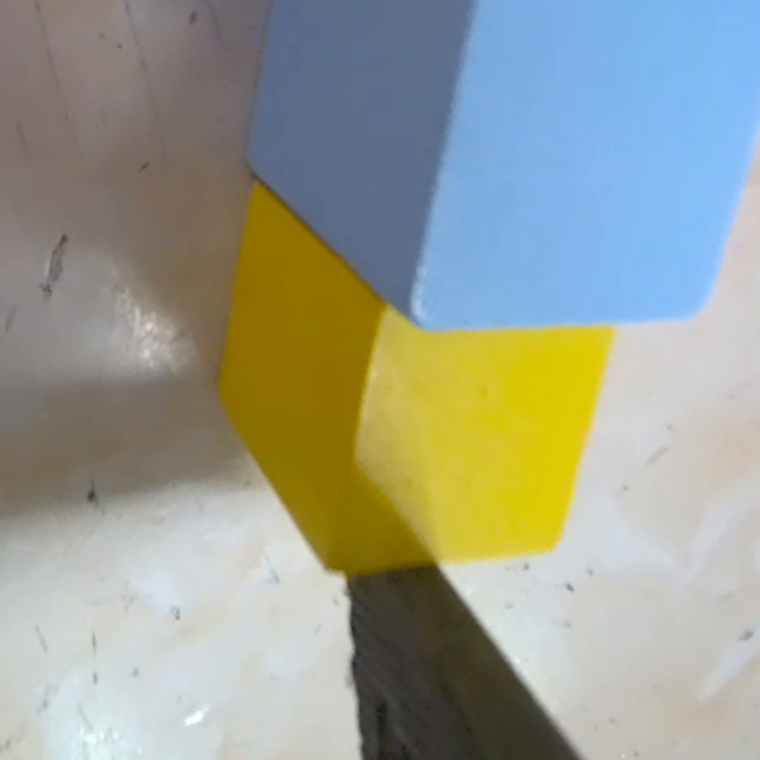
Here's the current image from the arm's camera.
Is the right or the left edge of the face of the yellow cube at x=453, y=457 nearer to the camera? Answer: Left.
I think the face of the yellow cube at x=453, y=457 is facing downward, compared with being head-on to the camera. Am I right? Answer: Yes.
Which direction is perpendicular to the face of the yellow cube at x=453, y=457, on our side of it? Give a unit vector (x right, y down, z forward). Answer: [0.45, 0.55, -0.70]
